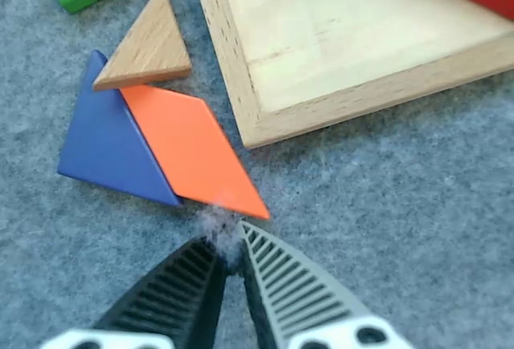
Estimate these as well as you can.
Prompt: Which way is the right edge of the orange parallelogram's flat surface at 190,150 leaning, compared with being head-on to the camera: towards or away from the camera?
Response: Towards the camera

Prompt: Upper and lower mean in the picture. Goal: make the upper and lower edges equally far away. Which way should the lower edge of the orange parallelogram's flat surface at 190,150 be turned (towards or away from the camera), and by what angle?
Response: Turn it 7 deg away from the camera

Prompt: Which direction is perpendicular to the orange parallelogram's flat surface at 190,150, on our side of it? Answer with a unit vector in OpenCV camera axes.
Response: x=-0.08, y=-0.06, z=-1.00

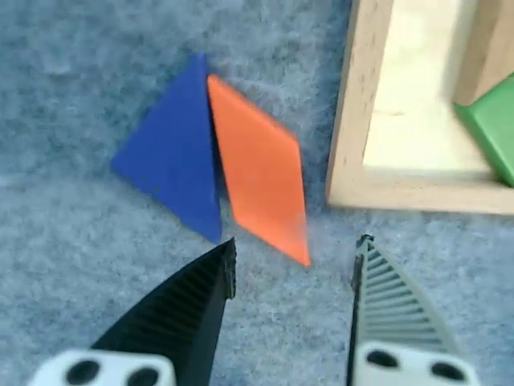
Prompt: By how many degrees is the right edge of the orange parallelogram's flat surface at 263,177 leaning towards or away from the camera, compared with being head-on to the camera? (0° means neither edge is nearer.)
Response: 0 deg

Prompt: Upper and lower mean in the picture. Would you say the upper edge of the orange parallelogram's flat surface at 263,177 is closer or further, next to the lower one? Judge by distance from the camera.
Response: Closer

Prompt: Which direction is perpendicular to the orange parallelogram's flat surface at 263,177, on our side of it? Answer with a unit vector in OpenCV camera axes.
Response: x=-0.01, y=0.44, z=-0.90

